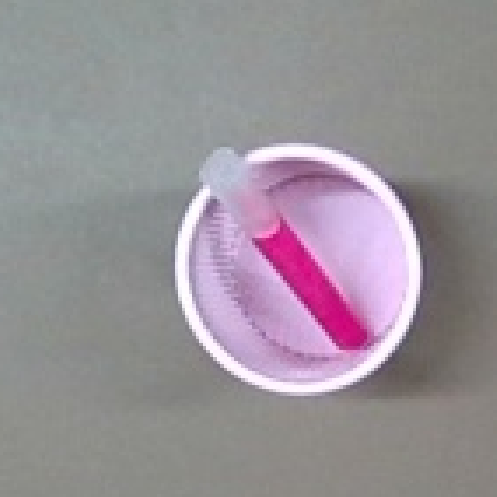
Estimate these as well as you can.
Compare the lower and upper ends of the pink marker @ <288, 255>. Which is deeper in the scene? The lower end.
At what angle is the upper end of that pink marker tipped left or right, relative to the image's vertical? Left by 37°.
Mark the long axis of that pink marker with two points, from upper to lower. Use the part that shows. <212, 155> and <361, 351>
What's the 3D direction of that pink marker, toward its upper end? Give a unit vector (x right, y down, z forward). (-0.41, -0.51, -0.75)
